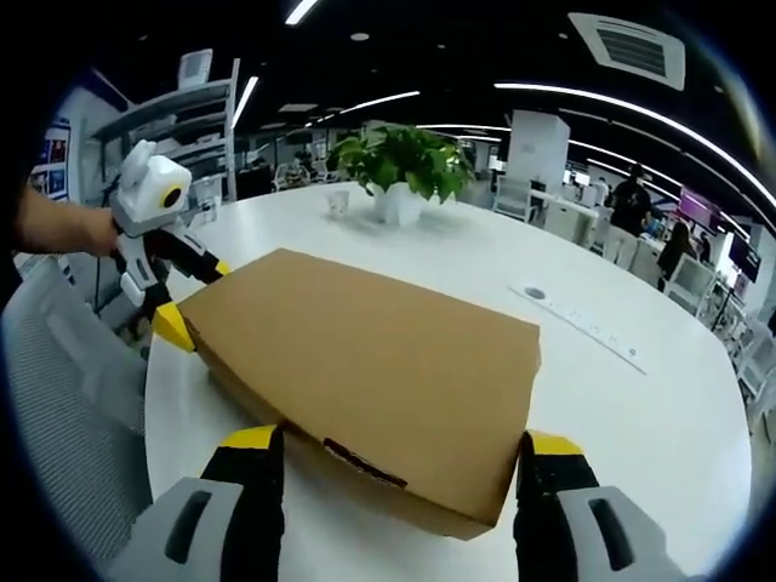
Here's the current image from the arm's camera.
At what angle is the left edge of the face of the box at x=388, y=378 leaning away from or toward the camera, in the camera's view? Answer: 1 degree toward
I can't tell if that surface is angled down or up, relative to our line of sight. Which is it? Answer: up
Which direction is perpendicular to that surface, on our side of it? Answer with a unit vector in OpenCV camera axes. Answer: (0.02, -0.87, -0.50)
